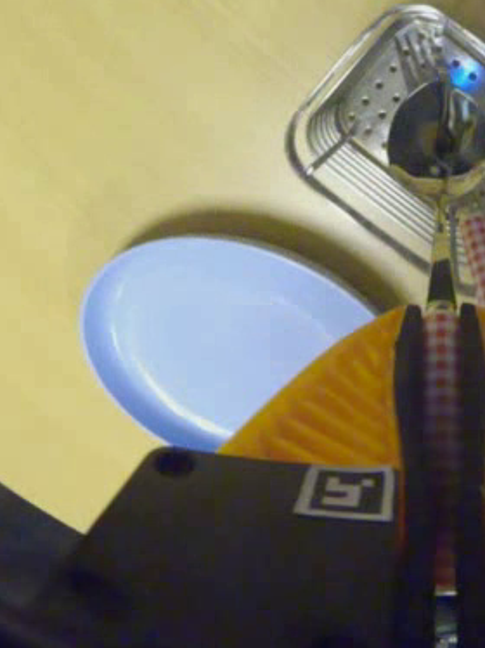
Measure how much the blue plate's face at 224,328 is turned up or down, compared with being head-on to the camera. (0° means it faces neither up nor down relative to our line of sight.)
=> Down by 34°
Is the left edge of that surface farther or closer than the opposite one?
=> Farther
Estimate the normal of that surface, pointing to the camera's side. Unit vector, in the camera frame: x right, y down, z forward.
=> [-0.25, 0.53, -0.81]
